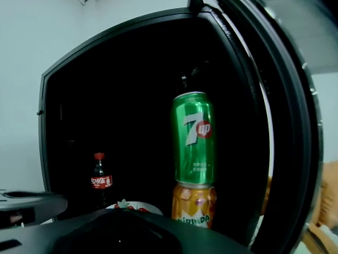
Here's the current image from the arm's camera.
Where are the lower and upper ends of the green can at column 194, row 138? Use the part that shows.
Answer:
column 194, row 183 and column 189, row 91
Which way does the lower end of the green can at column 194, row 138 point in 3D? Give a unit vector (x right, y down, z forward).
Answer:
x=0.07, y=0.98, z=-0.17
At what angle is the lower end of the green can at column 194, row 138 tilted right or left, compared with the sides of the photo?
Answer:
Right by 3°
